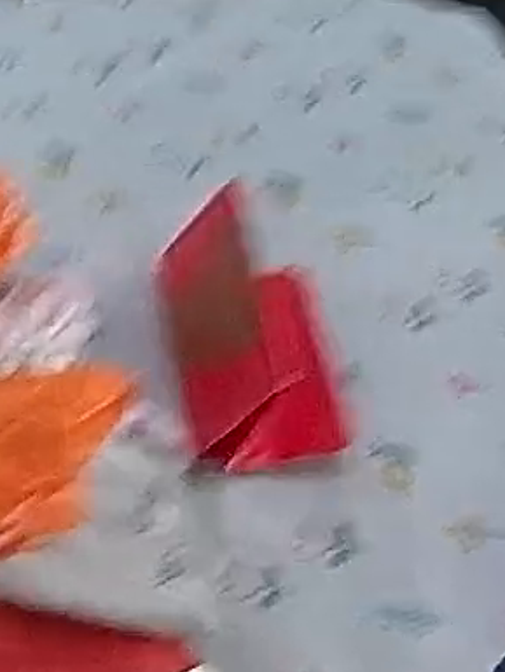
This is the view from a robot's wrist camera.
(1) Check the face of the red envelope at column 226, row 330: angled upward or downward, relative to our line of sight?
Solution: upward
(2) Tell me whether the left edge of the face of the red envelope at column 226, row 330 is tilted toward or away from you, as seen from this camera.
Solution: away from me
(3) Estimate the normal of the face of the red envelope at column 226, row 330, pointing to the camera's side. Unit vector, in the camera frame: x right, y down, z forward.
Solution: [-0.80, -0.21, -0.56]
